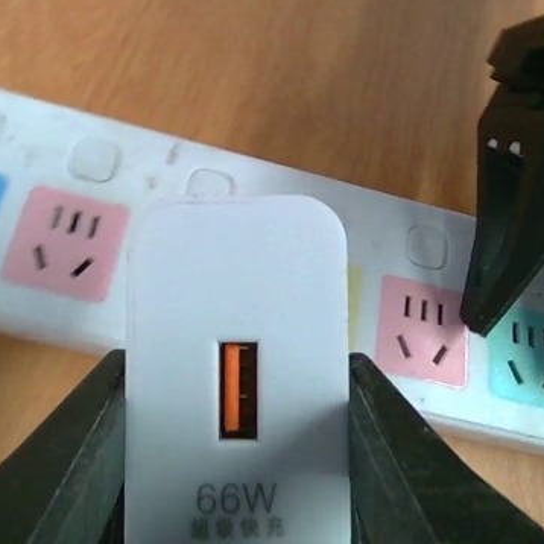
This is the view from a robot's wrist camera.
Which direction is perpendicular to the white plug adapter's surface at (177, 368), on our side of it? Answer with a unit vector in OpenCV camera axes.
x=0.09, y=0.07, z=-0.99
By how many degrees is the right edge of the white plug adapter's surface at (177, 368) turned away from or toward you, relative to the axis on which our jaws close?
3° away
